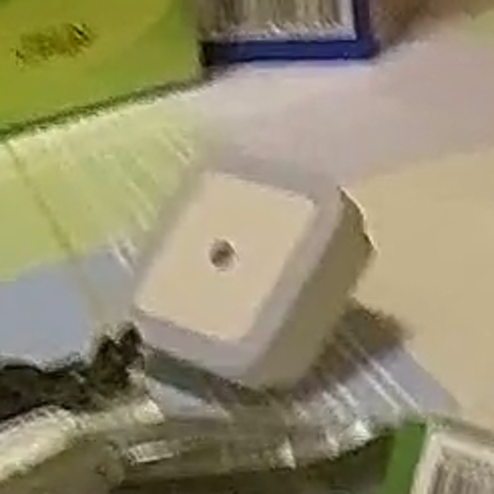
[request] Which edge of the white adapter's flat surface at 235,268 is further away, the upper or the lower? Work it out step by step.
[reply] Normal (right, down, forward): [-0.52, -0.45, -0.73]
Result: upper
